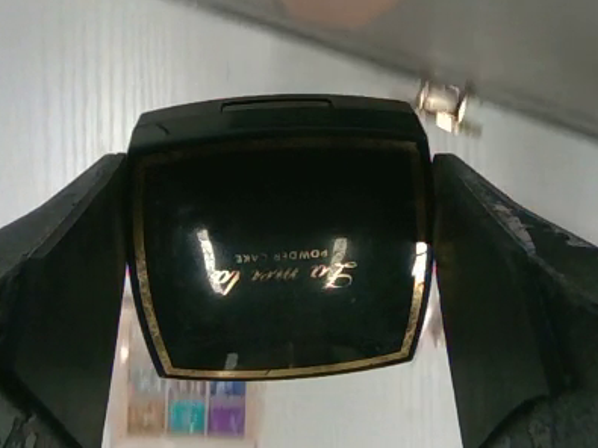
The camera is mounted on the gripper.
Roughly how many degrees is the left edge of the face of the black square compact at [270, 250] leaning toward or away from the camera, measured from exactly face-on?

2° toward the camera

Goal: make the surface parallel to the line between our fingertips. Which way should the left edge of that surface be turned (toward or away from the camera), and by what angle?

Turn it 3° away from the camera

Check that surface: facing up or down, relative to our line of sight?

Down

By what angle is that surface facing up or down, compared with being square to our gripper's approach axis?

43° up

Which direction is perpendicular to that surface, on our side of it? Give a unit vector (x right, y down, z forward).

(0.07, 0.33, -0.94)

